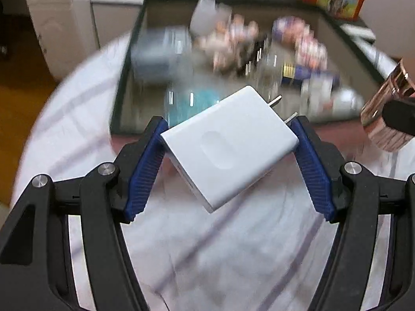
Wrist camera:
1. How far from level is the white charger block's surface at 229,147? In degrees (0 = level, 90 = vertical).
10°.
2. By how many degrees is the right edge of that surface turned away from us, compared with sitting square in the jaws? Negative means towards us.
7
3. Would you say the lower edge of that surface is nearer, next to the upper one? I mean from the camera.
Yes.
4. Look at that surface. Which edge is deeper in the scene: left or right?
Right.
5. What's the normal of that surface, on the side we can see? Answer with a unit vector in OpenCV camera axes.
x=0.07, y=-0.30, z=-0.95
